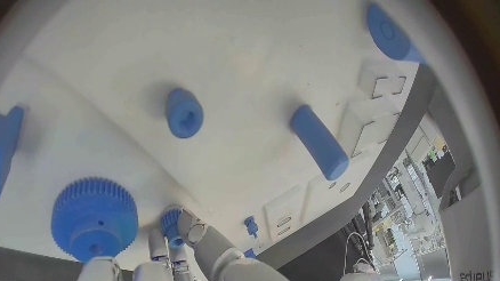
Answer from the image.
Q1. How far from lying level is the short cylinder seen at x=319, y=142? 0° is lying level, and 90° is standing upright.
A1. 85°

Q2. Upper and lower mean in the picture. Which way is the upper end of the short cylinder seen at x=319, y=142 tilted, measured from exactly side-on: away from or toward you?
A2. Away from me

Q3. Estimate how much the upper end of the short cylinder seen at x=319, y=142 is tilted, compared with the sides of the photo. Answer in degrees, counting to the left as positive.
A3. 39

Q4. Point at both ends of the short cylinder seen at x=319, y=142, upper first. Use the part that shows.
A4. x=293, y=114 and x=342, y=174

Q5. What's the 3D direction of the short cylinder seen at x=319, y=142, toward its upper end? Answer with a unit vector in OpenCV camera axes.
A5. x=-0.52, y=-0.56, z=0.64

